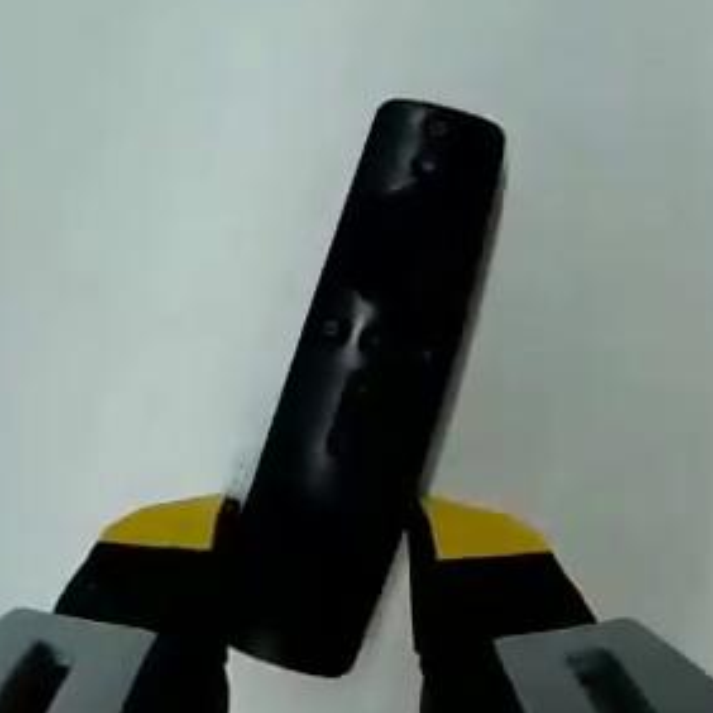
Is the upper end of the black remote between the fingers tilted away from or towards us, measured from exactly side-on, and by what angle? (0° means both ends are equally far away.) 6° away from us
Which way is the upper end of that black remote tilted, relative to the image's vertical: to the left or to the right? to the right
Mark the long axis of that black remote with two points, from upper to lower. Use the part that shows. (449, 109) and (275, 664)
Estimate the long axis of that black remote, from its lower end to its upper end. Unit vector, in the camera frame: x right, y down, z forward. [0.29, -0.95, 0.13]
